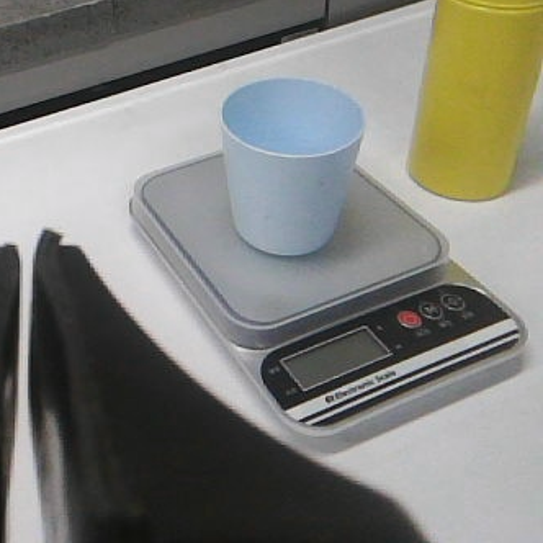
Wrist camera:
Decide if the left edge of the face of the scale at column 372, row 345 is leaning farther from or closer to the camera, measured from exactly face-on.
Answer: closer
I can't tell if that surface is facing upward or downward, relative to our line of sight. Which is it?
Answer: up
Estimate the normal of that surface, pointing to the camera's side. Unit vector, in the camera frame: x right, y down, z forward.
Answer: (0.13, -0.65, -0.75)
